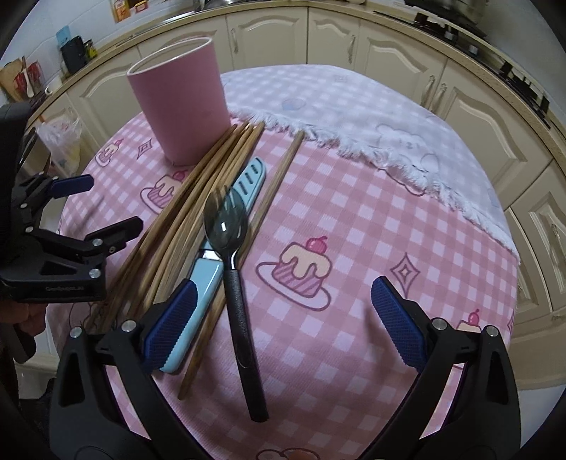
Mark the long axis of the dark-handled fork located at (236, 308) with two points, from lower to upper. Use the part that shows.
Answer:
(262, 421) and (222, 188)
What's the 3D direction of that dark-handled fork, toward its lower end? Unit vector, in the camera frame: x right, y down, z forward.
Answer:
[0.21, 0.89, -0.41]
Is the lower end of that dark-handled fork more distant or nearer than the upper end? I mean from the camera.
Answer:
Nearer
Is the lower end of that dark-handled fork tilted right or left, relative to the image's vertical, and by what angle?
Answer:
Right by 10 degrees
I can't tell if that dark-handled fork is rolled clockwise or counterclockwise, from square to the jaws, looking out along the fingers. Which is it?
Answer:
Counterclockwise
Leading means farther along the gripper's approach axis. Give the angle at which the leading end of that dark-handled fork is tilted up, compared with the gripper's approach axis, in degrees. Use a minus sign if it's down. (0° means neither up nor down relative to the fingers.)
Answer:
48
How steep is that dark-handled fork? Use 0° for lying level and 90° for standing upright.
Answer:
1 degree
